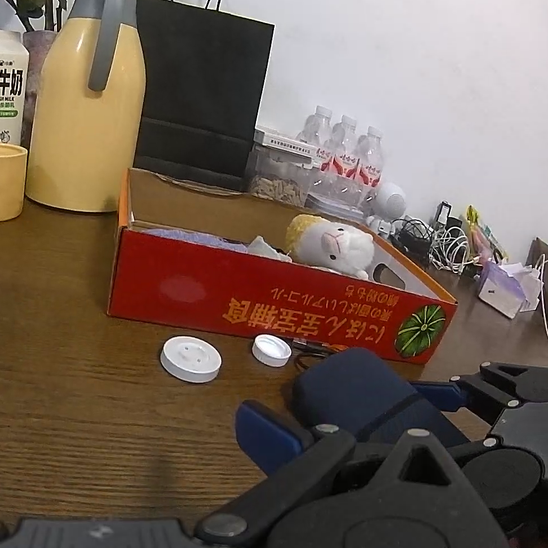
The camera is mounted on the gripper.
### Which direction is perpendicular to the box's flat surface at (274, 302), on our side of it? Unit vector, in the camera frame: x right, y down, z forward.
(0.28, 0.47, -0.84)

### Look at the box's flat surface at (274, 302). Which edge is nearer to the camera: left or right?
The left edge

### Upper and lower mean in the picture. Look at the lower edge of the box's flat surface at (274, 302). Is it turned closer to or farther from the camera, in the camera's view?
Farther from the camera

